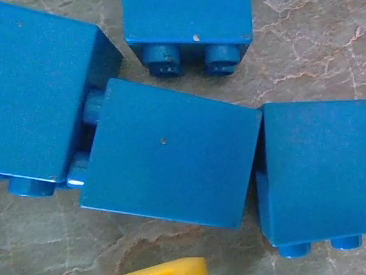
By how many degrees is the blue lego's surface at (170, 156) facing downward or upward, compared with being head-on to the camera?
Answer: Downward by 3 degrees
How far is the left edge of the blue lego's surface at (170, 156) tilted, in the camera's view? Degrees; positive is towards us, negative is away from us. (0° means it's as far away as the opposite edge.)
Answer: -4
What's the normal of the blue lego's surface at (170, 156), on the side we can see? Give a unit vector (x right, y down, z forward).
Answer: [-0.04, 0.01, -1.00]
